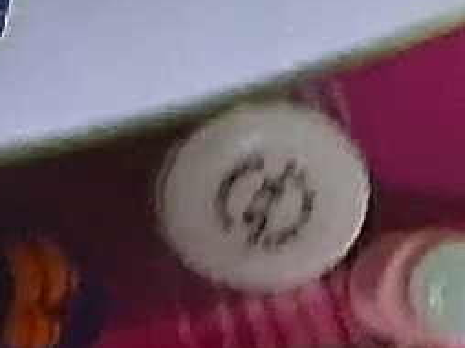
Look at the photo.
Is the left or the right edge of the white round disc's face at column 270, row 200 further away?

Right

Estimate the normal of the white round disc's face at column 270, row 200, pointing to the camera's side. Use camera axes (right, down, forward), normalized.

x=0.24, y=-0.01, z=-0.97

